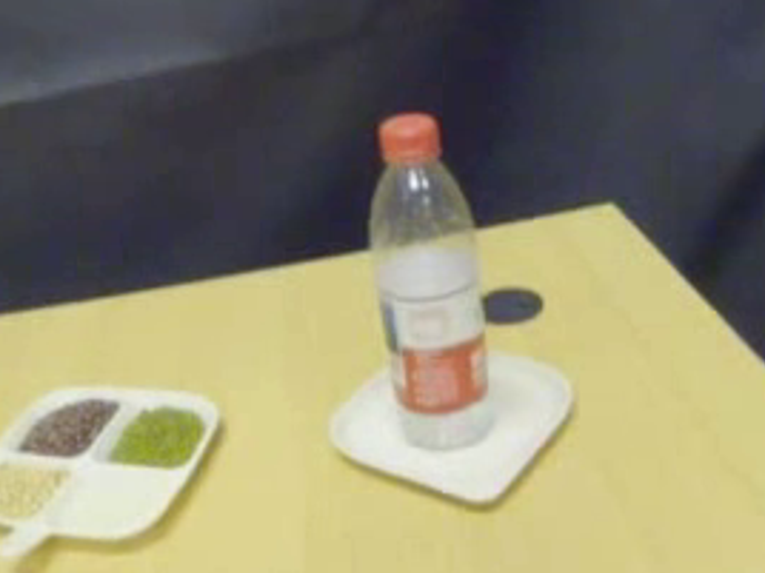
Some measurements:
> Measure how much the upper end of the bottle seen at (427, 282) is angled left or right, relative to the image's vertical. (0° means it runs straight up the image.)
8 deg left
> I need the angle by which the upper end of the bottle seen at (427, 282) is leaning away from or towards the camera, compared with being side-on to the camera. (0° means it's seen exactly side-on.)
22 deg towards
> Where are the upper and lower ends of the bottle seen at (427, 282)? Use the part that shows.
(403, 114) and (450, 449)
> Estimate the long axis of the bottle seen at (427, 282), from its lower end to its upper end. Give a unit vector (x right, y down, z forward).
[-0.13, -0.92, -0.36]
